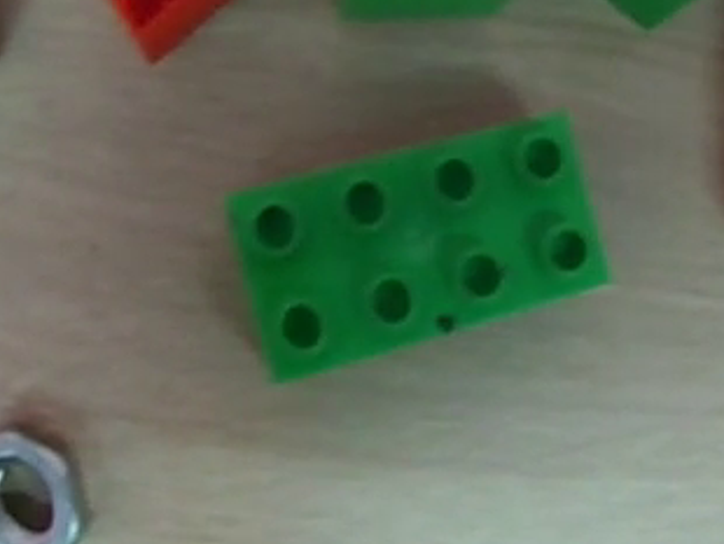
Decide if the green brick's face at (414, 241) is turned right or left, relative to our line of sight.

right

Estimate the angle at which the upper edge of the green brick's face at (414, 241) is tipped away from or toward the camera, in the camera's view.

away by 4°

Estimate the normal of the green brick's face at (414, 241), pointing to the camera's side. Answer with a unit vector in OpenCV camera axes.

x=0.10, y=-0.04, z=-0.99

